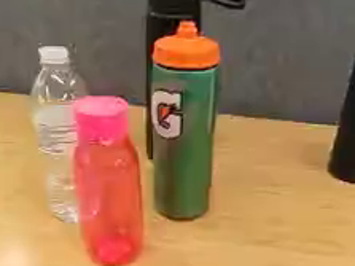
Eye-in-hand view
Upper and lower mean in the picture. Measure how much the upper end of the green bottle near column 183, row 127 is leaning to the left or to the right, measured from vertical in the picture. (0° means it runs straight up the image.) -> right by 1 degree
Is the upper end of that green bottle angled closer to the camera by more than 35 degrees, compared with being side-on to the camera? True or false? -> false
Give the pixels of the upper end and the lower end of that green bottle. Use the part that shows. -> column 184, row 21 and column 182, row 219
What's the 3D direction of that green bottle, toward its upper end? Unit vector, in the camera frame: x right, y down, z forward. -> (0.01, -0.92, -0.39)
